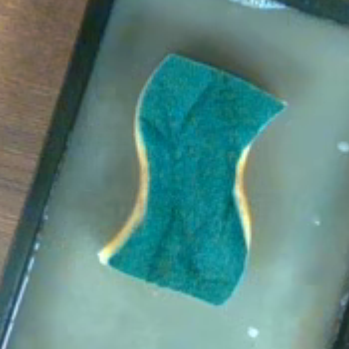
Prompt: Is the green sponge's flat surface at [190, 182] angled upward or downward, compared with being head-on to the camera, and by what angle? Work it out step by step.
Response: Normal (right, down, forward): x=-0.01, y=0.08, z=-1.00
Result: Down by 5°.

